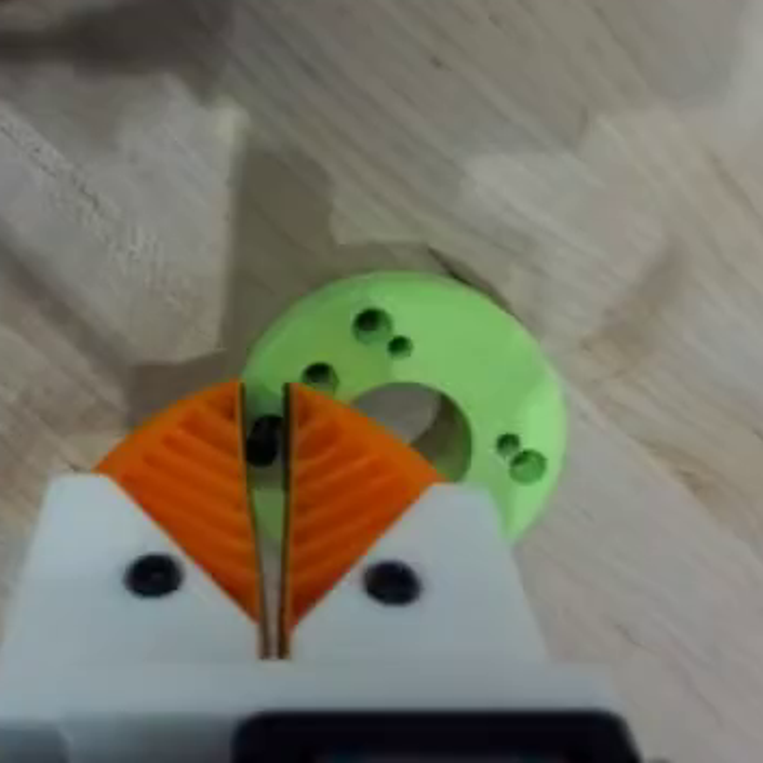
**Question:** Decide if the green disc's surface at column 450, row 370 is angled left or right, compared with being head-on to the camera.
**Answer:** Right

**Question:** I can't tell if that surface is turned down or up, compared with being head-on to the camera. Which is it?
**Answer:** Down

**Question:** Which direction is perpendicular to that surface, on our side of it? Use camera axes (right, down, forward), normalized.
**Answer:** [0.18, 0.34, -0.92]

